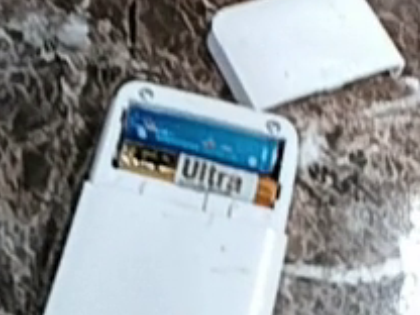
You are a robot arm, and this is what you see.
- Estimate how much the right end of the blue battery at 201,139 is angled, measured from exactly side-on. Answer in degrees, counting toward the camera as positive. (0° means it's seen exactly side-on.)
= -1
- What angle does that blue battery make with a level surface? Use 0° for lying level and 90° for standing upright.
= 0 degrees
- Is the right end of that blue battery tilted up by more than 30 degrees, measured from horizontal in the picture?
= No
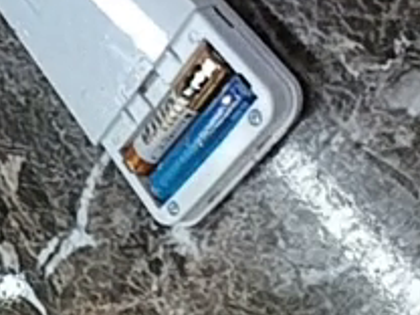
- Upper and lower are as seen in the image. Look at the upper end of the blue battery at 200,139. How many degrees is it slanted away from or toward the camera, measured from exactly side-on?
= Toward by 32 degrees
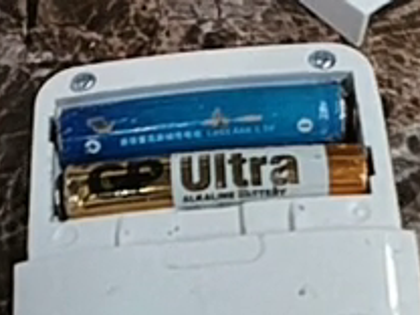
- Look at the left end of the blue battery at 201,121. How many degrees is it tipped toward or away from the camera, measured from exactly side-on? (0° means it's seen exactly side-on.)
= Away by 2 degrees
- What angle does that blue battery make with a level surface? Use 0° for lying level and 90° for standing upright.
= 1 degree
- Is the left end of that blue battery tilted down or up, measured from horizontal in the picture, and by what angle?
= Down by 5 degrees
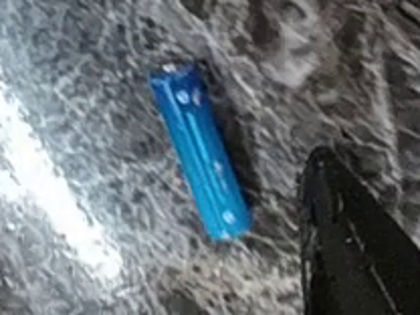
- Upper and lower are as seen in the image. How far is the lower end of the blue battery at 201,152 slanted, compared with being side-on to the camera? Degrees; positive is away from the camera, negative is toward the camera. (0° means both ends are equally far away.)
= 24
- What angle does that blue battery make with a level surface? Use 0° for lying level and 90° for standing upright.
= 1 degree
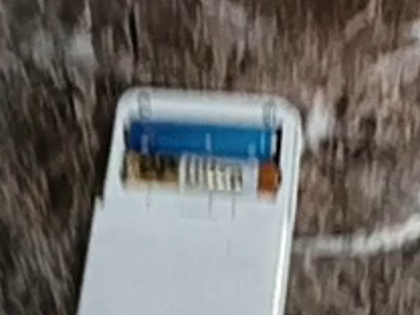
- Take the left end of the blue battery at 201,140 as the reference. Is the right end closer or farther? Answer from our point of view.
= Closer
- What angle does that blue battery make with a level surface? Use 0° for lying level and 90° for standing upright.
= 1 degree
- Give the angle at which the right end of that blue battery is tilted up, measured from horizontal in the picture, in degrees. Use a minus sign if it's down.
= -4
